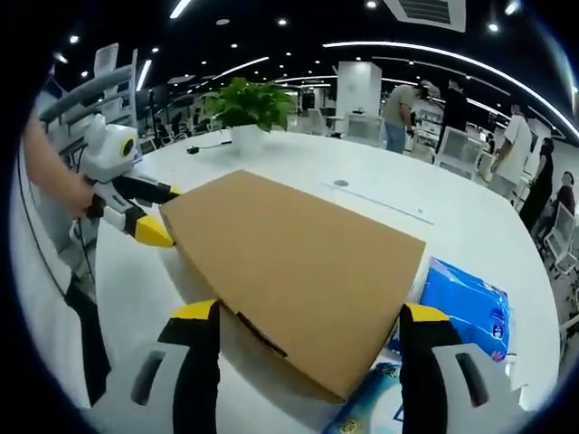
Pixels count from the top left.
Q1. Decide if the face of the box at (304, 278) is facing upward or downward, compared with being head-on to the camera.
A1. Upward.

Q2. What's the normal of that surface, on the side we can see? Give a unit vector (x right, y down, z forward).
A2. x=-0.05, y=-0.83, z=-0.56

